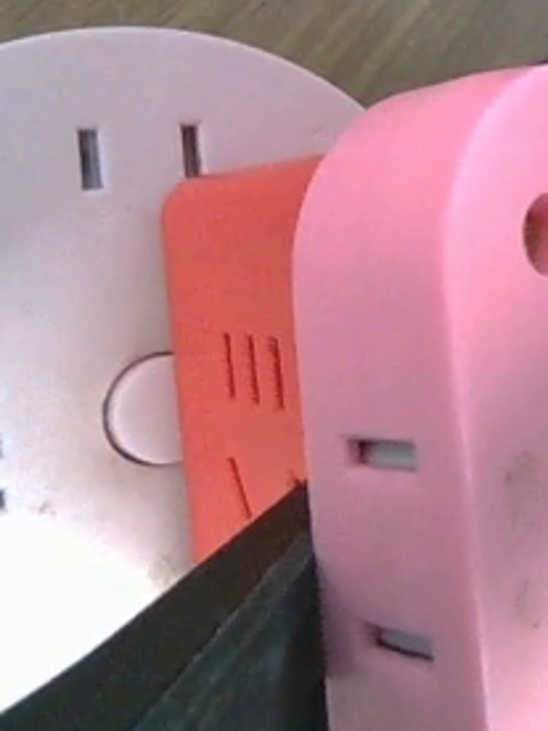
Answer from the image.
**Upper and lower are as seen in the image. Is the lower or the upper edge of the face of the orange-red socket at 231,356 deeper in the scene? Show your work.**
Normal (right, down, forward): [-0.89, 0.15, -0.44]
Result: lower

